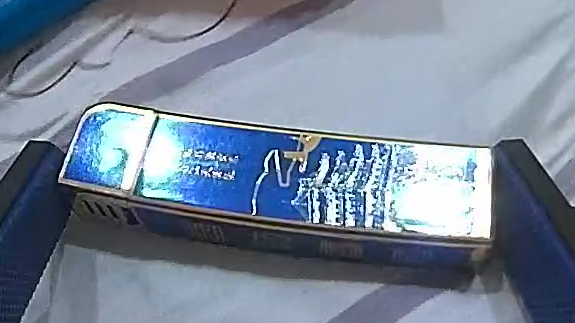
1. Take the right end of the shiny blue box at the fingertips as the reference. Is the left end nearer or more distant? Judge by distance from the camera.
More distant.
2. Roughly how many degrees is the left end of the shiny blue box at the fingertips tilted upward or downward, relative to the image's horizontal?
Upward by 9°.
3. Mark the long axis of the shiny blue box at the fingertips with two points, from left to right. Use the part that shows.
(64, 152) and (494, 217)
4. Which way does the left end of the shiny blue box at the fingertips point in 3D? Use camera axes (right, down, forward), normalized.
x=-0.98, y=-0.14, z=0.14
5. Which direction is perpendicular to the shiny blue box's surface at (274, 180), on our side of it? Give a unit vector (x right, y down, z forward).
x=-0.07, y=-0.41, z=-0.91
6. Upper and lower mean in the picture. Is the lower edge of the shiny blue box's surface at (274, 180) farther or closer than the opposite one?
Closer.
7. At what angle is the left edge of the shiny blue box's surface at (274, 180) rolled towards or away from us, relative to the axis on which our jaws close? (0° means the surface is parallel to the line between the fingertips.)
Away from us by 6°.
